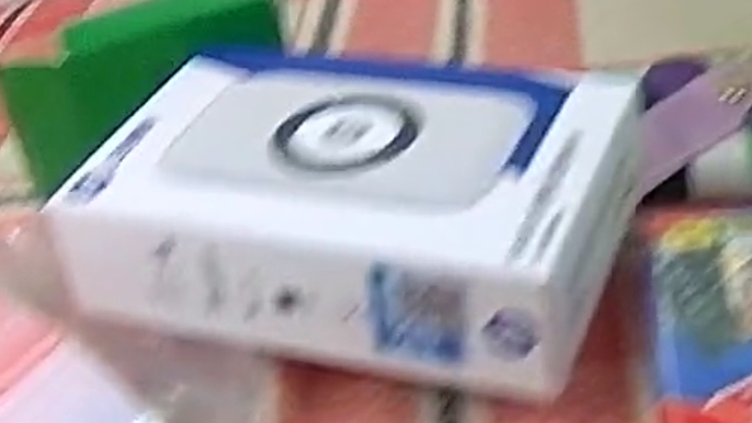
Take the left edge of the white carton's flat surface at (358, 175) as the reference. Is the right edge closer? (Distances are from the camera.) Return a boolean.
True
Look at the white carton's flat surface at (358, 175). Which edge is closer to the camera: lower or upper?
Lower.
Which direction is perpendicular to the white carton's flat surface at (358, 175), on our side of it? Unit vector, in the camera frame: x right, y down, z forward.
x=-0.13, y=-0.81, z=-0.58
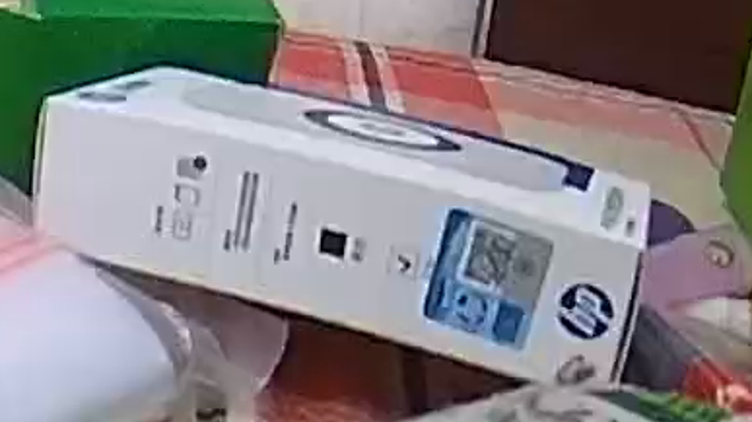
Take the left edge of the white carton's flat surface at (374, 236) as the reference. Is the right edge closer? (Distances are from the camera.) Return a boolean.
True
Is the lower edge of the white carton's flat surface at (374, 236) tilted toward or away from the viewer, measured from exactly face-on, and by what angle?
6 deg away.
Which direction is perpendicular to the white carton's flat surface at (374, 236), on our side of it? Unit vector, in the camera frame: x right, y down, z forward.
x=-0.19, y=0.09, z=-0.98
